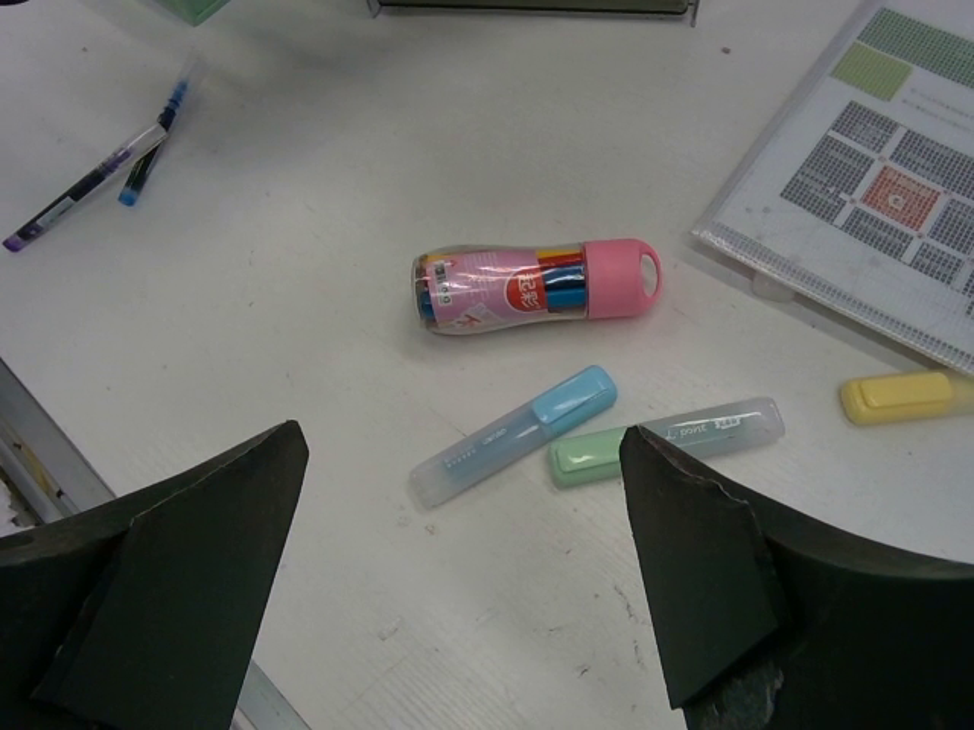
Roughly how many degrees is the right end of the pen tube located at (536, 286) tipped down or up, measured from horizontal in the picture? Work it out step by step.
Ends: right (661, 277); left (414, 295)
Result: up by 4°
